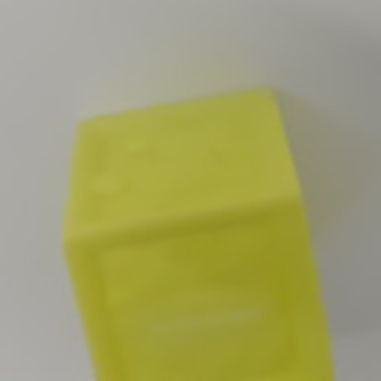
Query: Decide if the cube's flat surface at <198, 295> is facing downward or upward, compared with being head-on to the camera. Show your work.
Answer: Normal (right, down, forward): (0.05, 0.52, -0.85)
Result: Down
